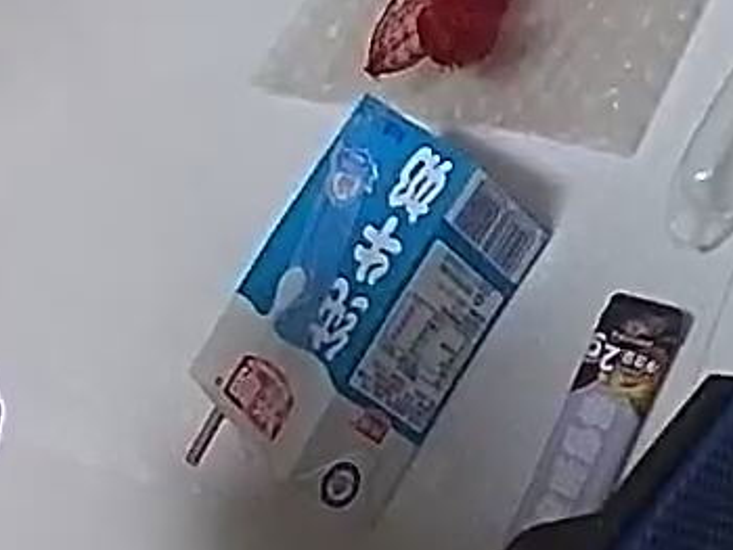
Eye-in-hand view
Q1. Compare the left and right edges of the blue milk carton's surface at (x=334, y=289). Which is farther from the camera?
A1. left

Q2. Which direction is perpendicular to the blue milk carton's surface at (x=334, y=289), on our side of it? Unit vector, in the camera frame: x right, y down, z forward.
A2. (-0.61, -0.44, -0.66)

